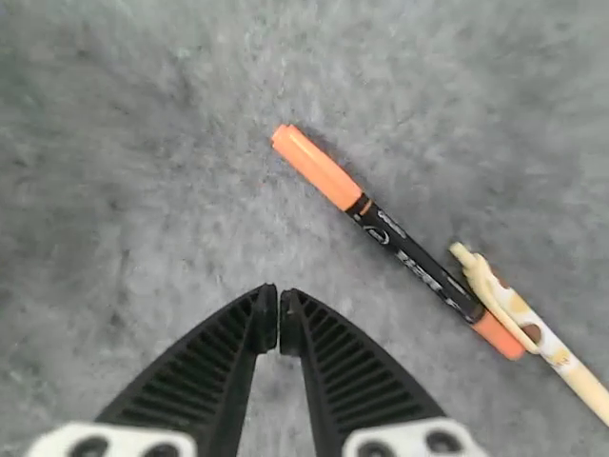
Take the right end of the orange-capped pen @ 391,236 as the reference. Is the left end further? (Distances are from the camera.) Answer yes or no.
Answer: no
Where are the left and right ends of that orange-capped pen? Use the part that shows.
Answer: 277,130 and 520,356
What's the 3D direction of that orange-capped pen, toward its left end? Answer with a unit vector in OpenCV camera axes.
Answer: x=-0.74, y=-0.65, z=-0.17
